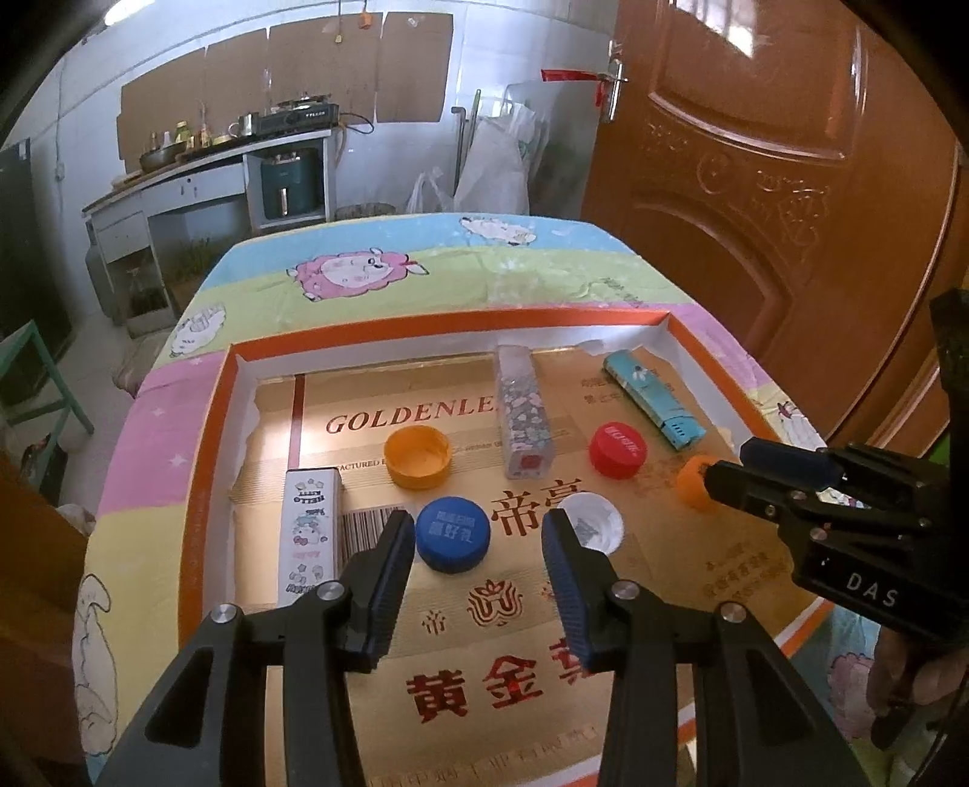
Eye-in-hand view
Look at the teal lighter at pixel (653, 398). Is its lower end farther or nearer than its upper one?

nearer

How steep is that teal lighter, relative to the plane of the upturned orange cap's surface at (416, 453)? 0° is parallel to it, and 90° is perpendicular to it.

14 degrees

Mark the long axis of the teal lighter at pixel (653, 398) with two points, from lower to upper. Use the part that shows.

(693, 446) and (610, 353)

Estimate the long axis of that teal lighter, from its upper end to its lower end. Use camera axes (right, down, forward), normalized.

x=0.39, y=0.65, z=-0.66

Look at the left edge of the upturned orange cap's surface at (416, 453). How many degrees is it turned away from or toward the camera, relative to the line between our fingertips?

10 degrees toward the camera

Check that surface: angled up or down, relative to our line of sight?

up

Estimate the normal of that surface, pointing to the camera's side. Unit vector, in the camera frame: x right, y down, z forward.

x=0.20, y=-0.56, z=-0.80

